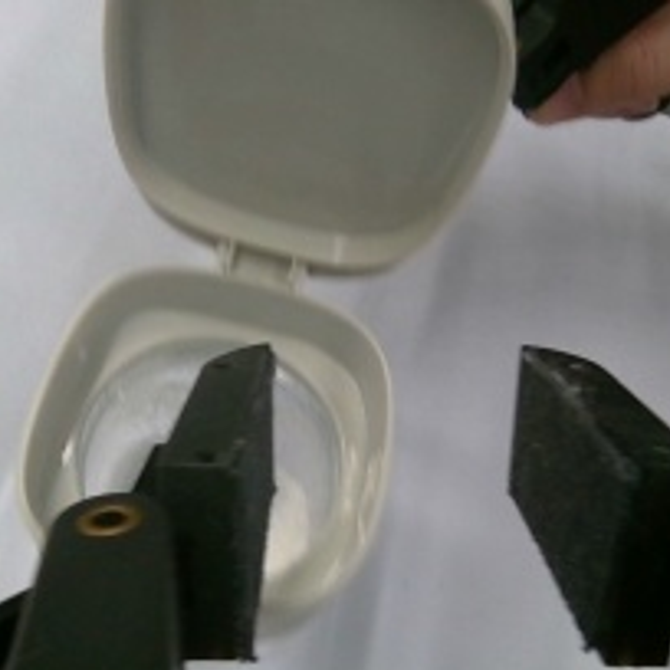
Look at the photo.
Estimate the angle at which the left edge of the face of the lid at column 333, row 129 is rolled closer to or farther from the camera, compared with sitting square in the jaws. farther by 14°
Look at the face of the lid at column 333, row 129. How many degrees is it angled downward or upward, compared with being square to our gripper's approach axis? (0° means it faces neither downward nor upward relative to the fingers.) down by 41°
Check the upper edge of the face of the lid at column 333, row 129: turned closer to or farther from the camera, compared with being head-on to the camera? closer
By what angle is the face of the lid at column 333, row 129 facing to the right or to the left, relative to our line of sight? left by 17°
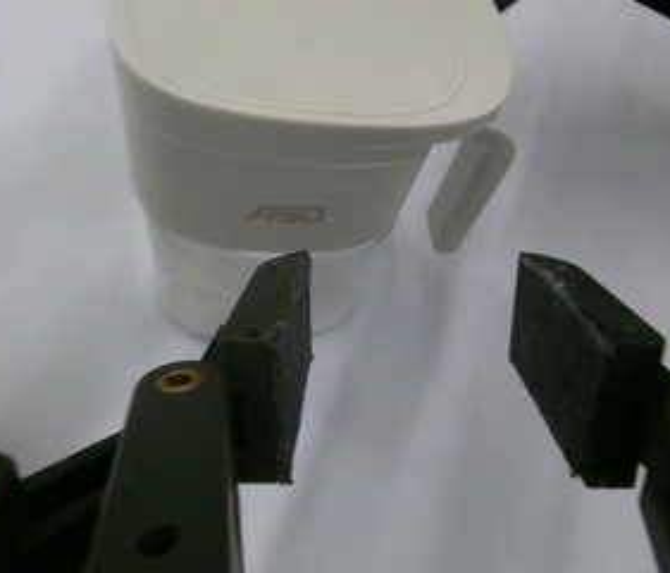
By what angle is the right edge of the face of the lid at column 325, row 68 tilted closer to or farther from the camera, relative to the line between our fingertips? farther by 13°
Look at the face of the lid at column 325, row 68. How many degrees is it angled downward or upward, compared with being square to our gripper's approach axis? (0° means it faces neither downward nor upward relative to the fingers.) up by 43°
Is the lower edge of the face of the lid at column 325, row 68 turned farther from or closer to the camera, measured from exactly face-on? closer
